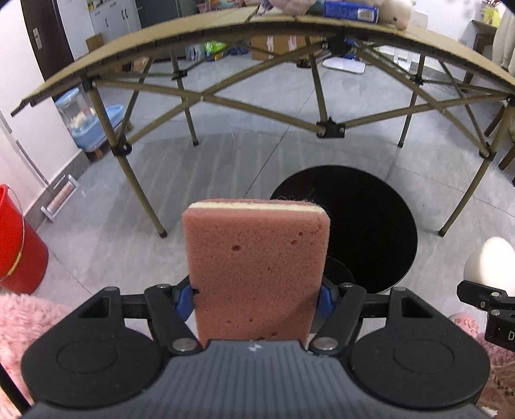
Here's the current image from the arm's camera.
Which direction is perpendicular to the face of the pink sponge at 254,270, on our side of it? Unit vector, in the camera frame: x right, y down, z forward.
(0.00, 0.28, -0.96)

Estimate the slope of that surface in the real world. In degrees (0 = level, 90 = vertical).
55°

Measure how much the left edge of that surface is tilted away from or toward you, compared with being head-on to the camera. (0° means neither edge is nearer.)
1° away from me

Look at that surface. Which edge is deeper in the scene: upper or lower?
The lower edge

